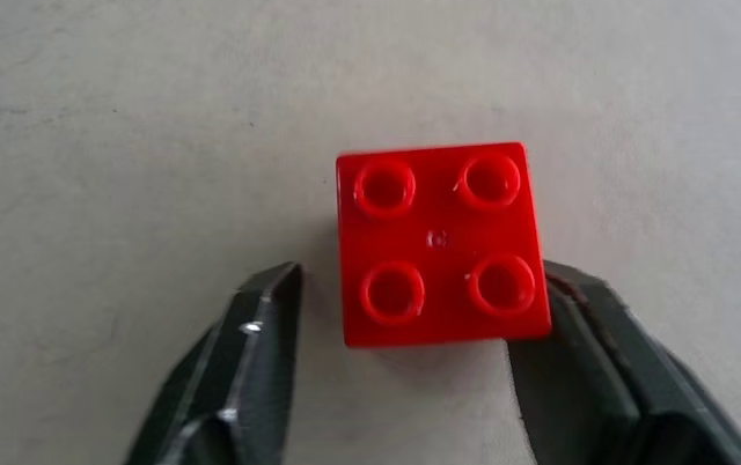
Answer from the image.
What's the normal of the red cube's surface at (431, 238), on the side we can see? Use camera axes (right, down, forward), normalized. [-0.06, -0.19, -0.98]
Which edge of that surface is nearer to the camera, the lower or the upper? the lower edge
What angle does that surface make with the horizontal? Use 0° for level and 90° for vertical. 4°
